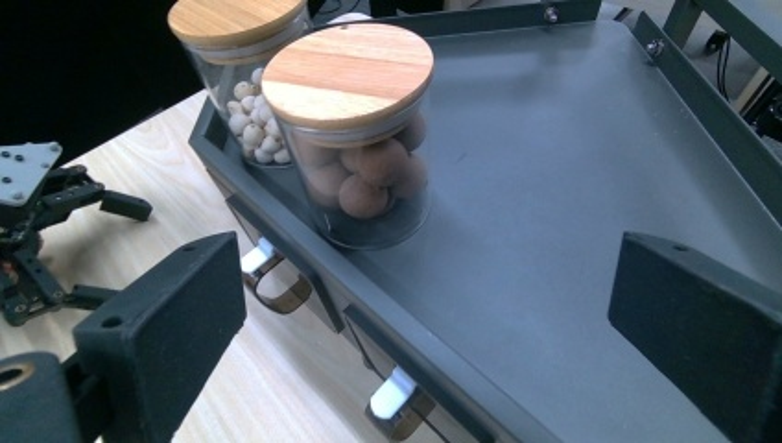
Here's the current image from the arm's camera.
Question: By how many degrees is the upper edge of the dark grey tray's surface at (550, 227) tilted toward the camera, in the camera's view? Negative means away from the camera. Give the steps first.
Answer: Normal (right, down, forward): x=-0.09, y=-0.60, z=-0.79
Result: -37

